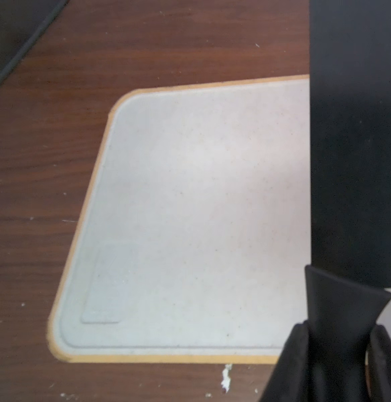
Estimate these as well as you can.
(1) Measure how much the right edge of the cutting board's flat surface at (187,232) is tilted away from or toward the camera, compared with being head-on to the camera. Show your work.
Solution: Normal (right, down, forward): (-0.56, -0.30, -0.77)
Result: 37° toward the camera
